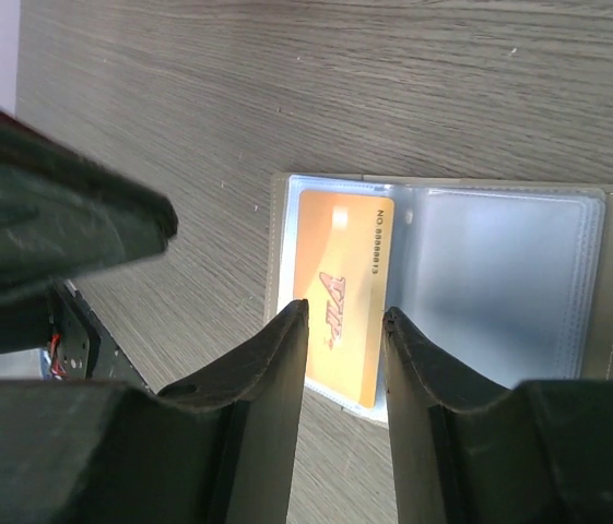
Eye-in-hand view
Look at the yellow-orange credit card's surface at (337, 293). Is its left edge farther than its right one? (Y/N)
Y
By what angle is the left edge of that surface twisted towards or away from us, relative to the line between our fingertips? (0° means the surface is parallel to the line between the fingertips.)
away from us by 40 degrees
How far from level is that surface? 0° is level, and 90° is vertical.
0 degrees
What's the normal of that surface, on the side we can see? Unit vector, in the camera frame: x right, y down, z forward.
[-0.72, 0.04, -0.69]
